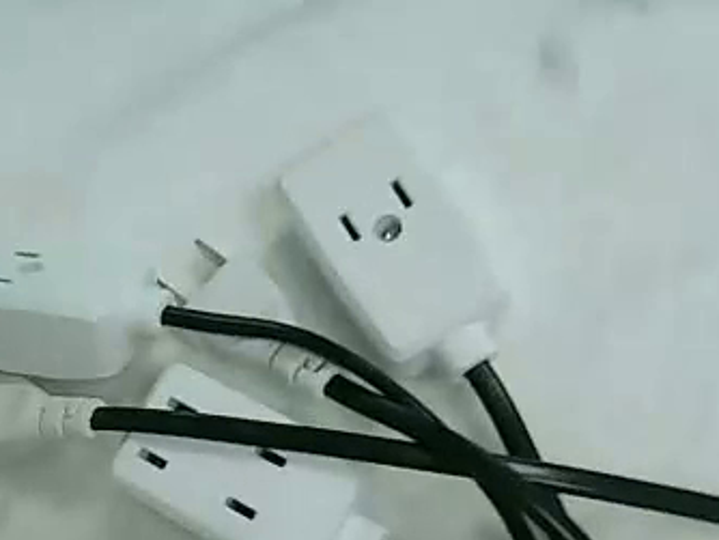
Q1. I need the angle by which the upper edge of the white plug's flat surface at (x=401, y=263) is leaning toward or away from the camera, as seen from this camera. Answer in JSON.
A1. {"direction": "away", "degrees": 25}

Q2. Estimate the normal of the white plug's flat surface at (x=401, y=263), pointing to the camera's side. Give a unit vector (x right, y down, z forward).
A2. (-0.13, -0.41, -0.90)

